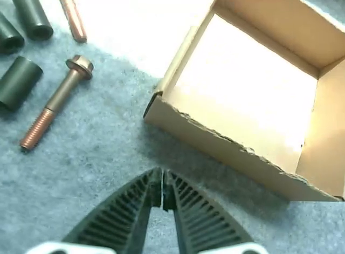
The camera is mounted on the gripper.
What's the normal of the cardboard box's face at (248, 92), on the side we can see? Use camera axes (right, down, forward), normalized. x=0.28, y=-0.26, z=-0.92
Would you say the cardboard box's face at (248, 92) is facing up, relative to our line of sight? Yes.
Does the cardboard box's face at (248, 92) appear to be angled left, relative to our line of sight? No.
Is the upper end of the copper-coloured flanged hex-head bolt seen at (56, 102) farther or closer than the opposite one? Farther.
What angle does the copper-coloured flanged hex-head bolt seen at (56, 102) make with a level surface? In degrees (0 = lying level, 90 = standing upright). 3 degrees.
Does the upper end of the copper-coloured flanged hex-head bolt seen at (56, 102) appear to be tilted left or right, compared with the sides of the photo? Right.
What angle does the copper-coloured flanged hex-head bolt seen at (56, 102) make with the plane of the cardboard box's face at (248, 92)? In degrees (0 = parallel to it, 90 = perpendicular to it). 3 degrees.
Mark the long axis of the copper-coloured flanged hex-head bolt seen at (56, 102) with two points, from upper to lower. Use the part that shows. (87, 59) and (23, 149)
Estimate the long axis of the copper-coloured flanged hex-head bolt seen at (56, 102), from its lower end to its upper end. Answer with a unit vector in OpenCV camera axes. x=0.43, y=-0.85, z=0.30
